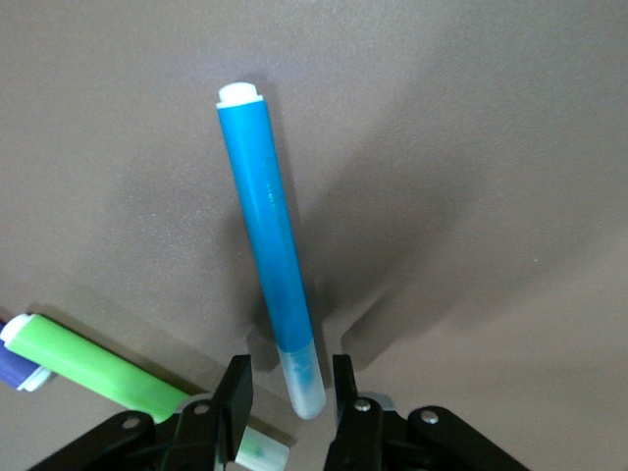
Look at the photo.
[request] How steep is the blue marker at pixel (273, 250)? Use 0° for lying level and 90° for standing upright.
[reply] 1 degree
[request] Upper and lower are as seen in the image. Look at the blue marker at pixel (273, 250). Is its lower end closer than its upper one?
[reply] no
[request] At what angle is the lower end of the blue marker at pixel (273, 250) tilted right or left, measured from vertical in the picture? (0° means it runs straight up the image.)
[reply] 13 degrees right
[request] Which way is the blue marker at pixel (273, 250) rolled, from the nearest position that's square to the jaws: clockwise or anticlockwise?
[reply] anticlockwise
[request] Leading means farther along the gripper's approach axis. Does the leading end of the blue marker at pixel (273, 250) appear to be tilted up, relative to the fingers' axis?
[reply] no
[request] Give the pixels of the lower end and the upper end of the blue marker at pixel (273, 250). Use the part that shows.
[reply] (311, 418) and (236, 82)
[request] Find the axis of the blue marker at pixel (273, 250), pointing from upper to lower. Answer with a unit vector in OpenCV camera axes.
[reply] x=0.16, y=0.92, z=0.36
